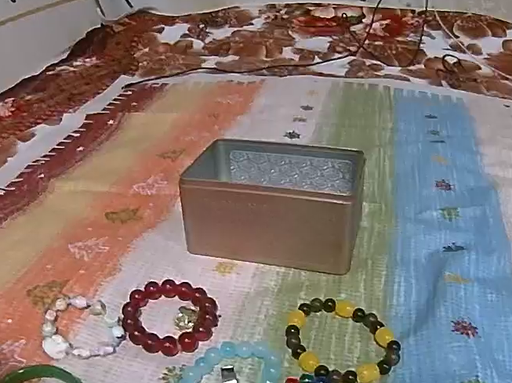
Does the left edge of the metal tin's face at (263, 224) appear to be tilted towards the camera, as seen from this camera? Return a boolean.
False
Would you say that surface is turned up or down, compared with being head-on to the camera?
Down
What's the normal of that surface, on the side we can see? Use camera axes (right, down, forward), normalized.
x=-0.29, y=0.44, z=-0.85
